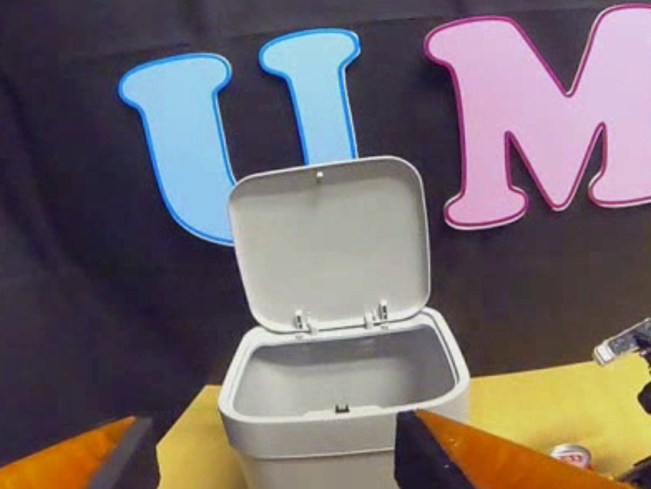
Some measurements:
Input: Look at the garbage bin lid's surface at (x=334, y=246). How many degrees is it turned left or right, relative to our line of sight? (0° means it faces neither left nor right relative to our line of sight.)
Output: right by 2 degrees
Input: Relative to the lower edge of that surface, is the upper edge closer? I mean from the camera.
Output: yes
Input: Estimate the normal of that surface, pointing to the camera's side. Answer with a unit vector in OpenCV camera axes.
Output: (0.01, 0.38, -0.92)
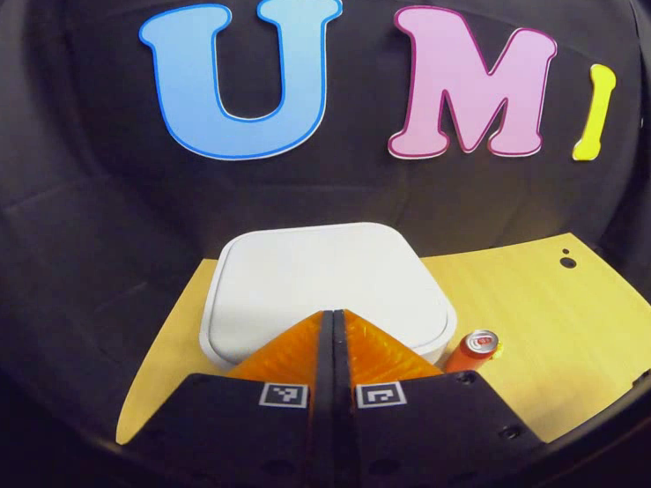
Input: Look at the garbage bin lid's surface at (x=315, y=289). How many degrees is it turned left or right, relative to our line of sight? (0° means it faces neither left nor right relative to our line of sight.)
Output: left by 5 degrees
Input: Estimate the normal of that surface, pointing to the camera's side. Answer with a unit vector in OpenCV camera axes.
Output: (-0.05, -0.83, -0.56)
